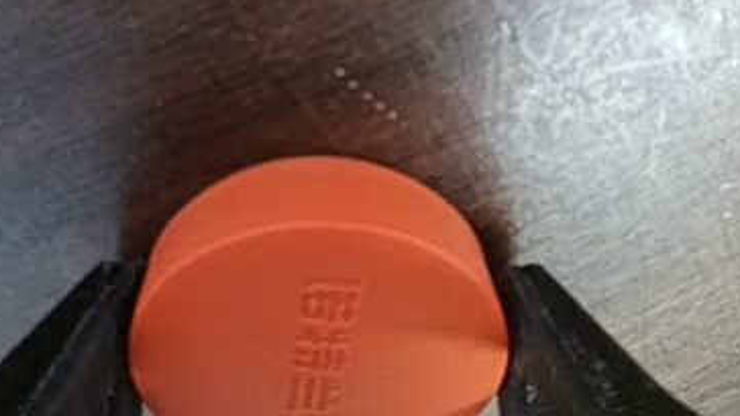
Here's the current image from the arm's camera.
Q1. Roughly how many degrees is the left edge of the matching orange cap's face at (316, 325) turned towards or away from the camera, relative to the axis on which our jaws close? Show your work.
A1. Normal (right, down, forward): (0.10, 0.43, -0.90)
Line between the fingertips: (1.00, -0.01, 0.07)
Result: Towards the camera by 2 degrees.

